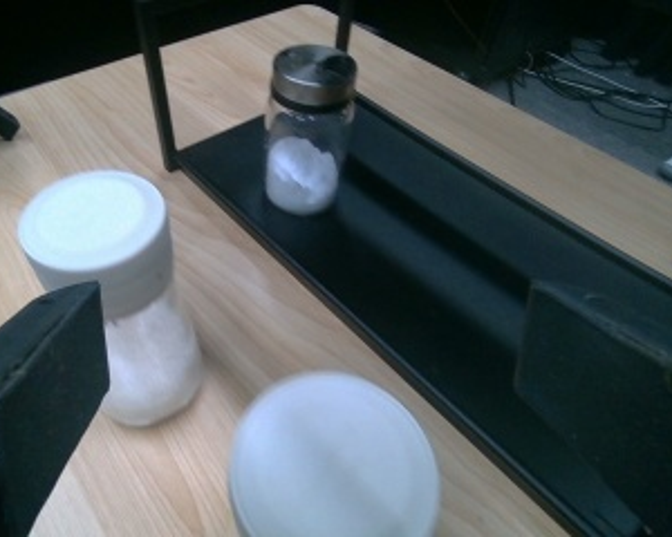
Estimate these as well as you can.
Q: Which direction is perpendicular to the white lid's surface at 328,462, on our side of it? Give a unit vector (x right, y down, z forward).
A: (0.09, -0.68, -0.73)
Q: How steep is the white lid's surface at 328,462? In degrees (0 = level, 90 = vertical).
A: 3 degrees
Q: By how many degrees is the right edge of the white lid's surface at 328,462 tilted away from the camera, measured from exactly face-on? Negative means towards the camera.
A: 5
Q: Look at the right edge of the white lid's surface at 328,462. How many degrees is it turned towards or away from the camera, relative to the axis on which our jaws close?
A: towards by 2 degrees
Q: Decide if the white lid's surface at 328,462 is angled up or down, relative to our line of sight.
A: up
